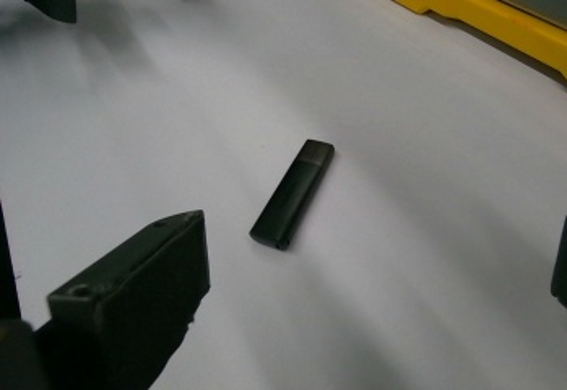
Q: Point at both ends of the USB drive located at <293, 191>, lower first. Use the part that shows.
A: <263, 244> and <322, 139>
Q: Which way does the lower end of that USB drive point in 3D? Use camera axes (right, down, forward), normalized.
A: x=-0.45, y=0.78, z=-0.44
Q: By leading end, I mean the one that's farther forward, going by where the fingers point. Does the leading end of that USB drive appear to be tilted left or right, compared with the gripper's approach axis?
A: Right.
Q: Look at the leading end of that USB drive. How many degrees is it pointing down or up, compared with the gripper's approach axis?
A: 39 degrees up.
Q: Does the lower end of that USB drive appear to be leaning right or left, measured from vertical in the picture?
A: Left.
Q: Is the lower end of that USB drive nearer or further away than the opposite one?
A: Nearer.
